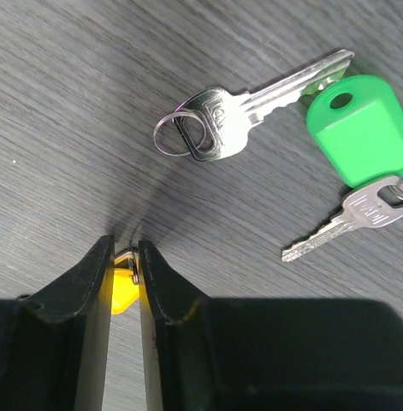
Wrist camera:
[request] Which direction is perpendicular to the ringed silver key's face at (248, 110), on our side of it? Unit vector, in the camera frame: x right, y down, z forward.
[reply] (0.04, 0.59, -0.81)
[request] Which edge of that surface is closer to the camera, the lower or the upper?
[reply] upper
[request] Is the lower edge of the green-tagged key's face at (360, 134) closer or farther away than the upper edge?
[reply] farther away
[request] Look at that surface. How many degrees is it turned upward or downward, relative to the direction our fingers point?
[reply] 3 degrees up
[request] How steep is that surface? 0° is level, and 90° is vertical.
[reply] 8 degrees
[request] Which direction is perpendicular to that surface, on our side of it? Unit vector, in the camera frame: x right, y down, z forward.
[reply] (0.06, 0.73, -0.68)
